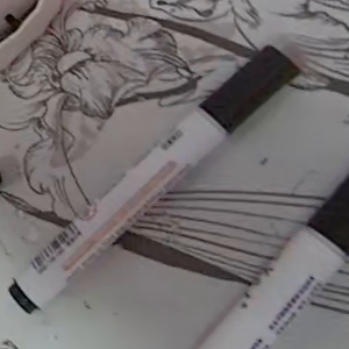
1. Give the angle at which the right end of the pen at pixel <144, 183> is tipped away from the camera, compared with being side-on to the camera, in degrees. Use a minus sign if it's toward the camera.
0
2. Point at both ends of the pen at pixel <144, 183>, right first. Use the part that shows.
<285, 55> and <14, 300>
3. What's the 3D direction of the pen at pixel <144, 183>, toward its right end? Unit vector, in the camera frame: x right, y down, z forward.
x=0.71, y=-0.70, z=0.03
